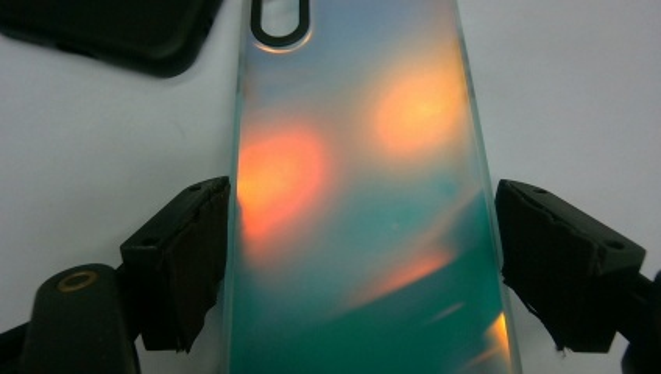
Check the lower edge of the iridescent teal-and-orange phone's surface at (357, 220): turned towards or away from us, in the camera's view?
Towards

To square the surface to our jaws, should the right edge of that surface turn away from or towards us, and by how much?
Turn it 1 degree away from us

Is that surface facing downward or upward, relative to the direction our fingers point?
Up

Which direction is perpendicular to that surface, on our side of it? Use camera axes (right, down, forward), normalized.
[-0.01, -0.25, -0.97]

